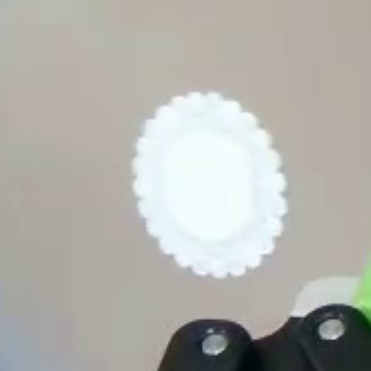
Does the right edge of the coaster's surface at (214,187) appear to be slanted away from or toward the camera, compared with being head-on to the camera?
toward
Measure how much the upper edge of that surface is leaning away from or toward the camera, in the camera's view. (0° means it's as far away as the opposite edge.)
toward by 6°
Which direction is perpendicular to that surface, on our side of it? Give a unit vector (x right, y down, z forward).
(-0.56, 0.08, -0.83)
